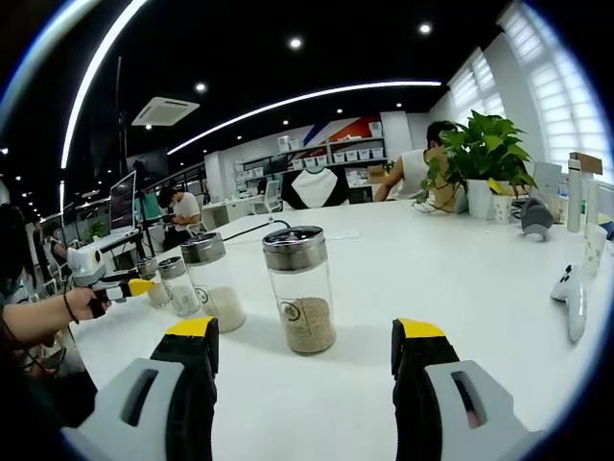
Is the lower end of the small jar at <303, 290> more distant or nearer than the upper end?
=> more distant
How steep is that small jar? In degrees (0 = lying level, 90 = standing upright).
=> 86°
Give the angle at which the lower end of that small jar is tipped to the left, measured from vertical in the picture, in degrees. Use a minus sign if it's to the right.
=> -7
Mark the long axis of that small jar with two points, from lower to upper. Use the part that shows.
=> <311, 353> and <295, 227>
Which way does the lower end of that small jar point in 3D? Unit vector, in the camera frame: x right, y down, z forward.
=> x=0.11, y=0.98, z=0.19
